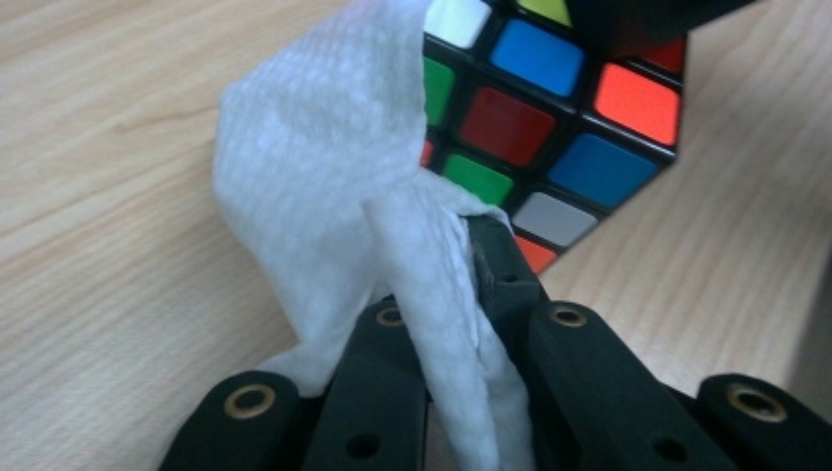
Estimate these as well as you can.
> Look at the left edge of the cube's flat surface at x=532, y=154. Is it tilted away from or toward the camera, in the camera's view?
away
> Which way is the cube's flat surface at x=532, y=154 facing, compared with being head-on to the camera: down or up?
down
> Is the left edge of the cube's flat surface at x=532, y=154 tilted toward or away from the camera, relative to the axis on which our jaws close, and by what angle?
away by 27°
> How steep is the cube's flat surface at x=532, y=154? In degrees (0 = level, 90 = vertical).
89°
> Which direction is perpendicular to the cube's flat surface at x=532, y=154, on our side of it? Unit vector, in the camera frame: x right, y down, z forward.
x=-0.45, y=0.77, z=-0.46
